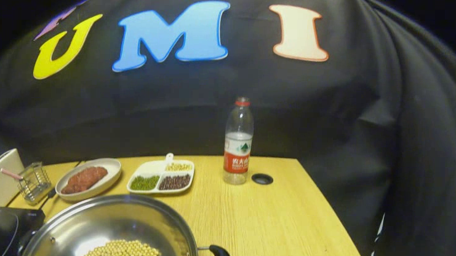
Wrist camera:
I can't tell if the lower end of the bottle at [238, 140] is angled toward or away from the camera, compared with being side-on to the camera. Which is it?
Away from the camera.
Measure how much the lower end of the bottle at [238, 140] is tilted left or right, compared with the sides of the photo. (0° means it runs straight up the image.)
6 degrees left.
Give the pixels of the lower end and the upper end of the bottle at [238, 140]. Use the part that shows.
[233, 184] and [242, 97]
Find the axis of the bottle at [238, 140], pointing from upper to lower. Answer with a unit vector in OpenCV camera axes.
[-0.08, 0.99, 0.07]
